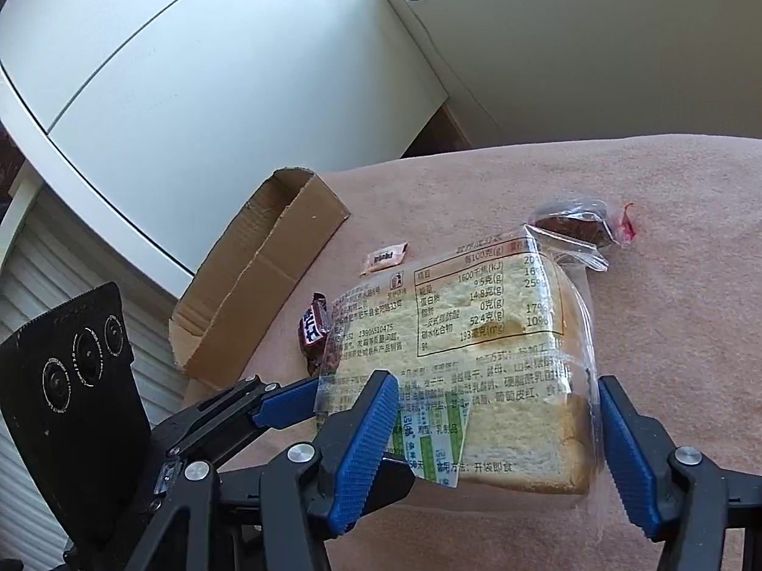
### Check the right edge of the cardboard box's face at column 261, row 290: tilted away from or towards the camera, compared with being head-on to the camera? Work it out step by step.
Normal (right, down, forward): x=0.62, y=0.29, z=-0.73
Result: Away from the camera

